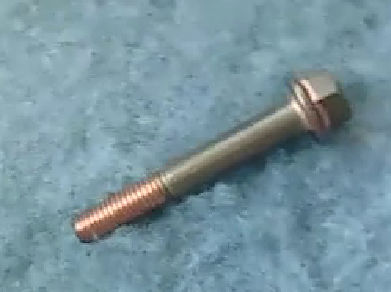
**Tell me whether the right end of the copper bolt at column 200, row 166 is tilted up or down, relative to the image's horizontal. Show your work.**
Ends: right column 343, row 91; left column 75, row 232
Result: Up

